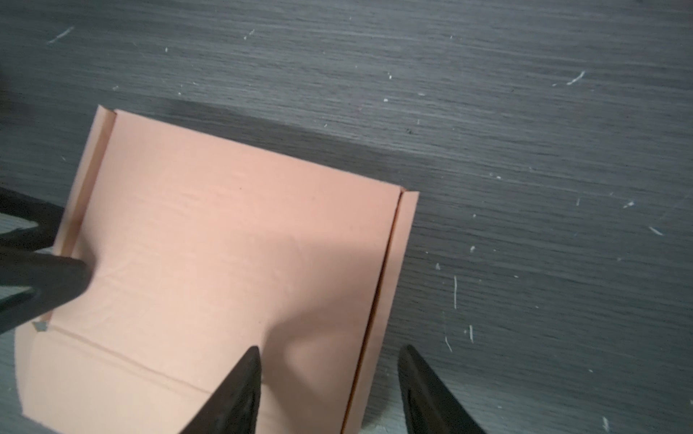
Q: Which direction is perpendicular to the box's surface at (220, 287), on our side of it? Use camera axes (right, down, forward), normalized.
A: [-0.04, -0.12, -0.99]
